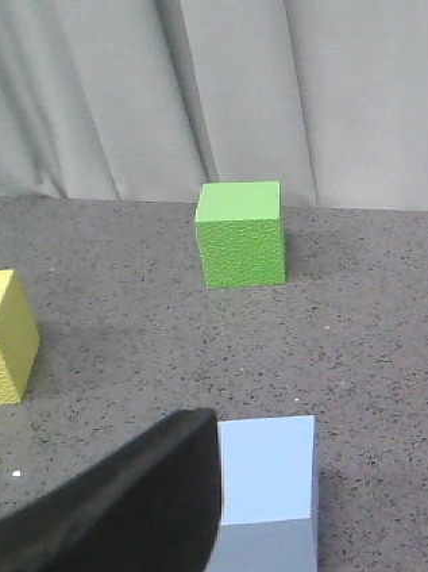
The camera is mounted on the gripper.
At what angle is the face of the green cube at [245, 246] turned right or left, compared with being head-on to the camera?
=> 4 degrees left
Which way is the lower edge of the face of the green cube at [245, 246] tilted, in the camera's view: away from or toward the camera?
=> away
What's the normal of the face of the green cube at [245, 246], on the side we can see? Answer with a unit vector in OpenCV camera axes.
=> (-0.08, 0.60, -0.80)
